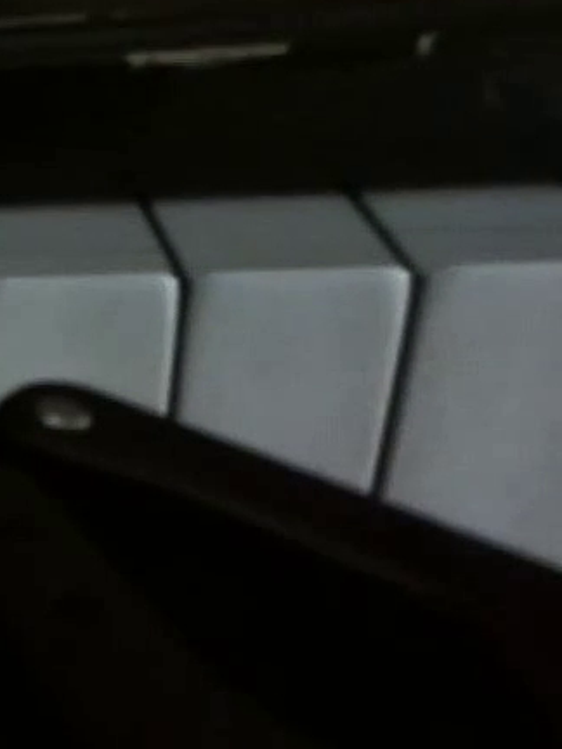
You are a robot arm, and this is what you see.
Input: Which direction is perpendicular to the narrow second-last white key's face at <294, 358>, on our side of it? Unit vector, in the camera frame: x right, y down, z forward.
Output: (0.28, 0.56, -0.78)
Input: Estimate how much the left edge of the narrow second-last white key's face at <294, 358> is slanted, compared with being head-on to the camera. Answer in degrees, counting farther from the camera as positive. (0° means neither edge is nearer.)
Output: -20
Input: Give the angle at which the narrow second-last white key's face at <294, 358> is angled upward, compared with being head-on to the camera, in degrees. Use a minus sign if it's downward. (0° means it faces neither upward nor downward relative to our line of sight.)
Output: -35
